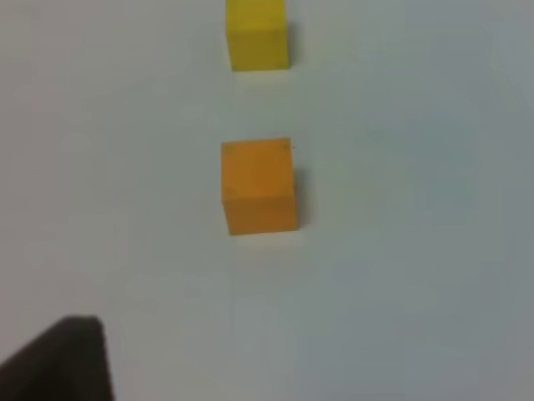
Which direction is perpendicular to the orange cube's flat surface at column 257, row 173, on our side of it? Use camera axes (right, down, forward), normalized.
[-0.07, -0.56, -0.83]
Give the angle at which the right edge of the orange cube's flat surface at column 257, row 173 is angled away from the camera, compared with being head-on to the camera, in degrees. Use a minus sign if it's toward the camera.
-6
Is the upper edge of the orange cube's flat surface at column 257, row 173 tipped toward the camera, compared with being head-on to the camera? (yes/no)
No
